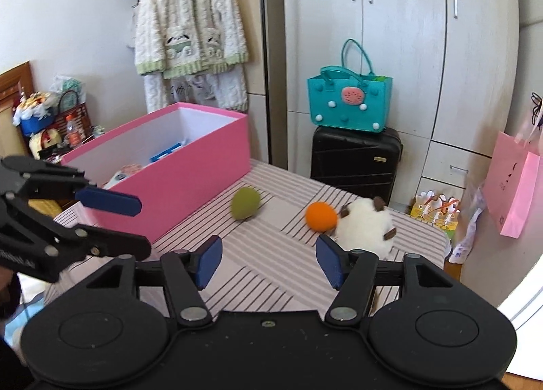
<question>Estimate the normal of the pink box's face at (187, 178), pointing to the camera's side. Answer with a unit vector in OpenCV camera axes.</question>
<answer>x=0.82, y=0.35, z=-0.46</answer>
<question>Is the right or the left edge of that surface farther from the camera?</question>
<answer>right</answer>
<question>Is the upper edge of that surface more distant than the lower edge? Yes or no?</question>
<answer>no</answer>
